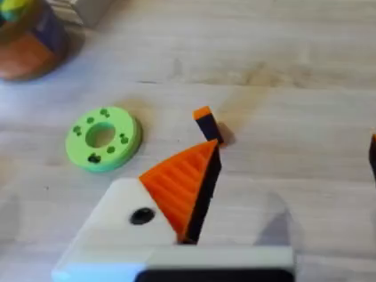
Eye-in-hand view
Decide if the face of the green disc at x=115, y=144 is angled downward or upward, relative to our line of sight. up
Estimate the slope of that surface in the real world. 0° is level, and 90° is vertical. 1 degree
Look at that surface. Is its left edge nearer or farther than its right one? farther
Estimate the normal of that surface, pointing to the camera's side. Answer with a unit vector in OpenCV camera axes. x=-0.28, y=-0.42, z=-0.87
